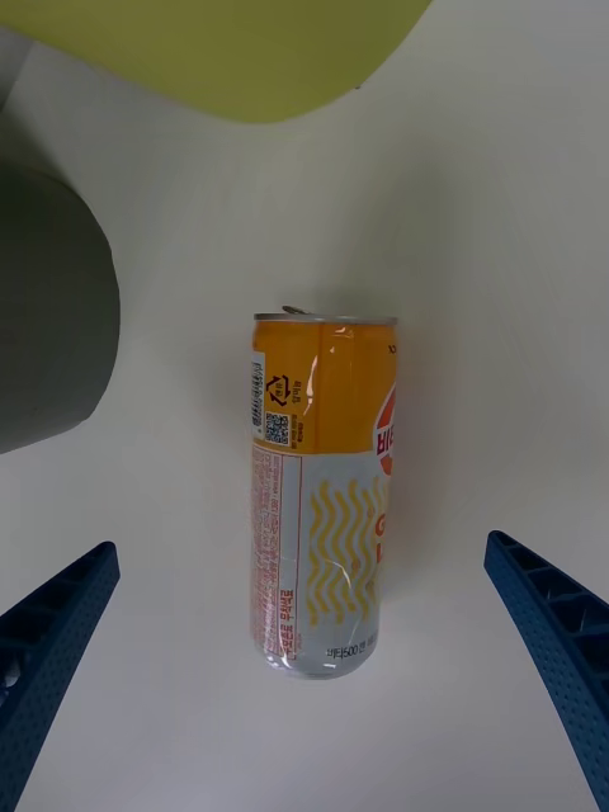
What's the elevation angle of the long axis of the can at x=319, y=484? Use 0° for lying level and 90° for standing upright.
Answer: 0 degrees
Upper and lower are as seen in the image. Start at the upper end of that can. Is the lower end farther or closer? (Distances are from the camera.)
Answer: farther
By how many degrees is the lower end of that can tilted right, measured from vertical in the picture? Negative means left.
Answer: -2
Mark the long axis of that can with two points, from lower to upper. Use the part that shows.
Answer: x=313, y=677 and x=325, y=309
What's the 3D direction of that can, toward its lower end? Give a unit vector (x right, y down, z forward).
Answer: (-0.02, 0.98, 0.17)
